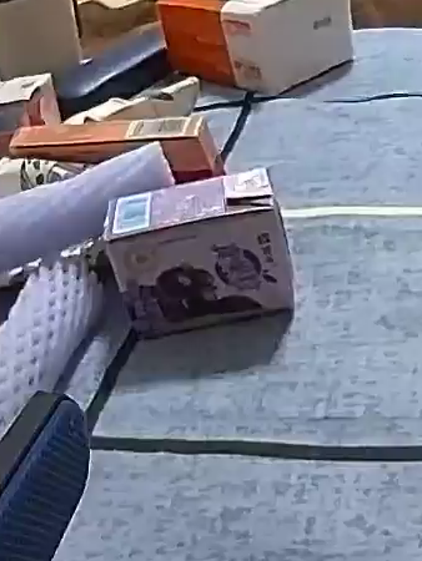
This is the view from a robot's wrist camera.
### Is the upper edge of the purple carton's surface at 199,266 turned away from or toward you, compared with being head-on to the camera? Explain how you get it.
Normal (right, down, forward): [0.02, 0.51, -0.86]
Result: toward me

